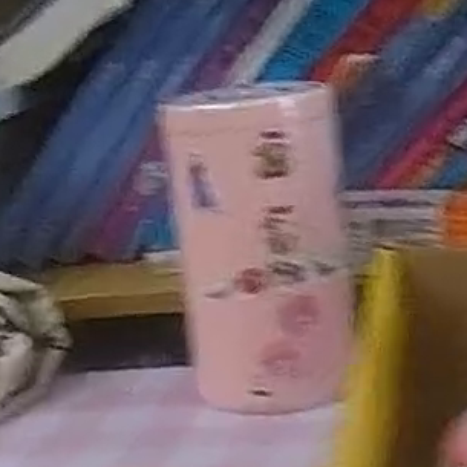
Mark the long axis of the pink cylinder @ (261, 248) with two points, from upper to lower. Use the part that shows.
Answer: (243, 86) and (279, 412)
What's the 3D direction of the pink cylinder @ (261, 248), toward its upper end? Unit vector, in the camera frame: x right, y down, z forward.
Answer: x=-0.12, y=-0.97, z=-0.21
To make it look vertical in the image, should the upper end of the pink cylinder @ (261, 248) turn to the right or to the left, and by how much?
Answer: turn it to the right by 6 degrees
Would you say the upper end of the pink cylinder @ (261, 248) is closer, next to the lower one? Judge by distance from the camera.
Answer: yes
